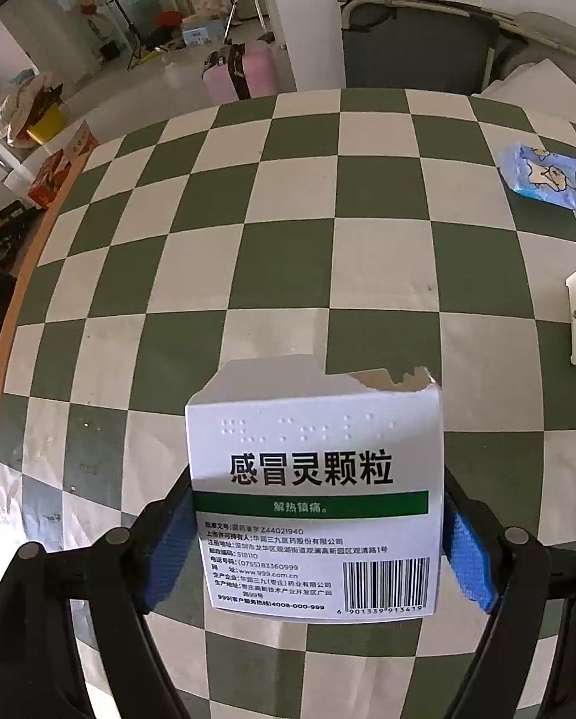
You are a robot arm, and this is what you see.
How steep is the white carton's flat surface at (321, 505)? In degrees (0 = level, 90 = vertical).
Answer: 10 degrees
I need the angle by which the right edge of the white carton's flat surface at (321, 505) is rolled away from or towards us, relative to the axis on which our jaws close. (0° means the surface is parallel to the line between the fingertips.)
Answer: towards us by 9 degrees
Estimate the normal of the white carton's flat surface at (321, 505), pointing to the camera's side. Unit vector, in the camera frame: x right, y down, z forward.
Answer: [-0.23, -0.11, -0.97]
